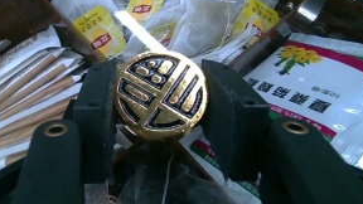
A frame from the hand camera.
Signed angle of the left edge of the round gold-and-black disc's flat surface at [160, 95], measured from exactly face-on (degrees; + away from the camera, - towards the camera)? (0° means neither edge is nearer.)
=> -6
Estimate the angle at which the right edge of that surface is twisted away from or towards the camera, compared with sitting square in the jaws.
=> 0 degrees
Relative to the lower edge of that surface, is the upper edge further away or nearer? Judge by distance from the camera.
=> further away
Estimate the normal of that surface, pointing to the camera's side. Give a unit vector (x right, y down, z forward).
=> [0.16, -0.33, -0.93]
